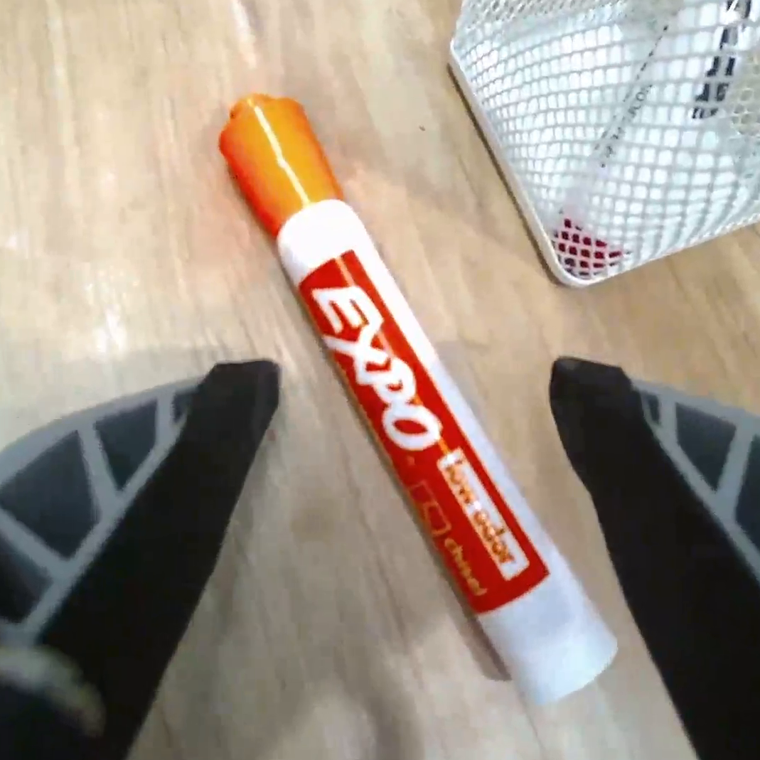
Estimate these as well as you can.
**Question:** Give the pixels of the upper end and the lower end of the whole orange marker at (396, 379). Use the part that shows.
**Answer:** (245, 98) and (575, 691)

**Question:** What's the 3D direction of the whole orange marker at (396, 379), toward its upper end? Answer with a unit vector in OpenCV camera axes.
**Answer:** [-0.48, -0.87, 0.11]

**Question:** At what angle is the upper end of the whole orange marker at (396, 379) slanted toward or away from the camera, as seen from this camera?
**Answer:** Away by 7°

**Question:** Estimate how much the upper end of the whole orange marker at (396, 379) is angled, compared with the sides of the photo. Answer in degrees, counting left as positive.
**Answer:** 29

